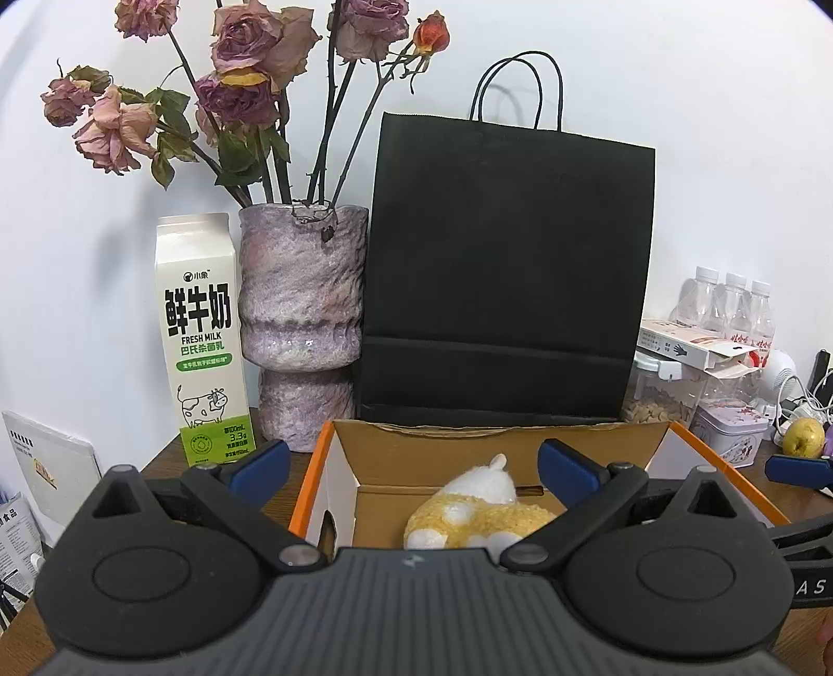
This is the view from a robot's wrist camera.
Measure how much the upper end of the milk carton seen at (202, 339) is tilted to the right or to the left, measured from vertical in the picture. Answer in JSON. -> {"direction": "left", "degrees": 7}
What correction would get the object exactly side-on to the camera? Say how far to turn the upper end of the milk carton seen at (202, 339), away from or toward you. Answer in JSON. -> {"turn": "away", "degrees": 14}
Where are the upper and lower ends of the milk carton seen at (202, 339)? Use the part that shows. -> (194, 214) and (224, 462)
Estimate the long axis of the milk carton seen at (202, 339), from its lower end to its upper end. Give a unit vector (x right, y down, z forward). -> x=0.02, y=-0.97, z=-0.25
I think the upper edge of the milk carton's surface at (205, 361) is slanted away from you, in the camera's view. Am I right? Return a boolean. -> False
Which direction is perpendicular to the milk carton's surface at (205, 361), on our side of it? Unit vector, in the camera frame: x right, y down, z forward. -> x=0.55, y=0.24, z=-0.80
